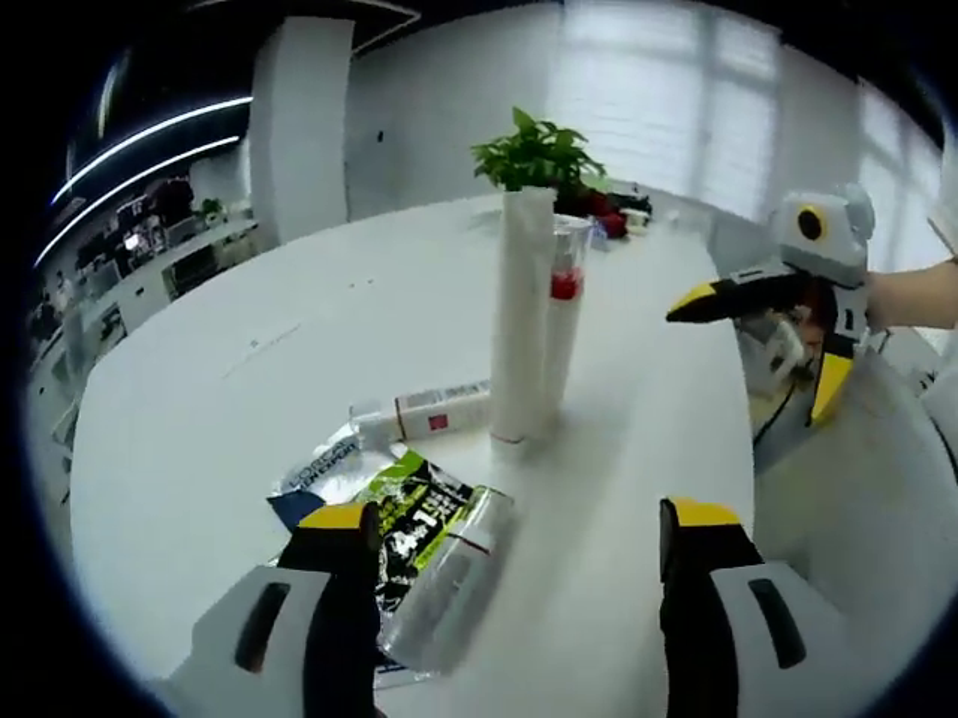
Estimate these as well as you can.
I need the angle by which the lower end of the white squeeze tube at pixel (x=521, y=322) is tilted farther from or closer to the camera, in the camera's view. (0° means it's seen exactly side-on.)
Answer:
farther by 36°
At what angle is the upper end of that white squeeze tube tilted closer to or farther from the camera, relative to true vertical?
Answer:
0°
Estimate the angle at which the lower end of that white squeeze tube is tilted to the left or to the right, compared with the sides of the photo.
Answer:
left by 4°
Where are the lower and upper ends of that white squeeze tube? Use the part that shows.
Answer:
(x=511, y=458) and (x=529, y=187)
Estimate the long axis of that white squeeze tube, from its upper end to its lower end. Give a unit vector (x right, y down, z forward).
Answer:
x=0.02, y=0.81, z=0.59
